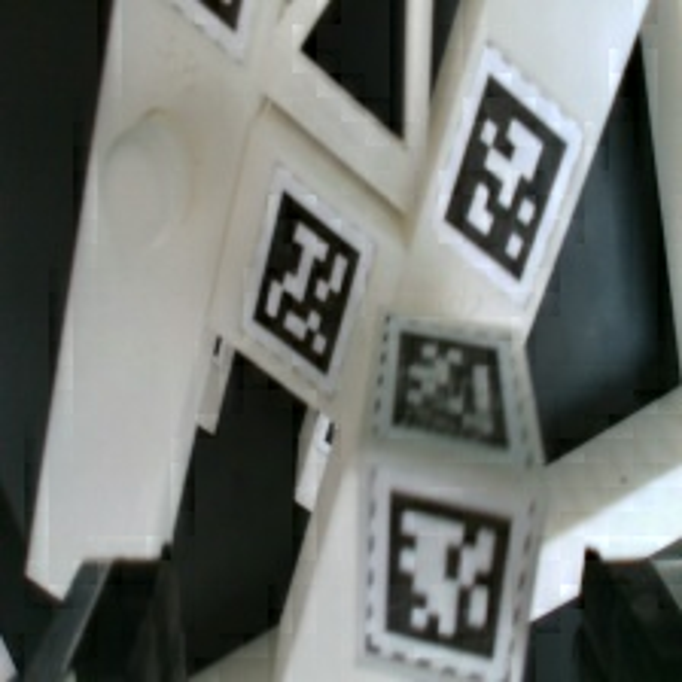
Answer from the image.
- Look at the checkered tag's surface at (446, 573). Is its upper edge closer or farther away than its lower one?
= Closer.
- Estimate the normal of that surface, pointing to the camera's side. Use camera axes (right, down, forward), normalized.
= x=-0.19, y=0.43, z=-0.88
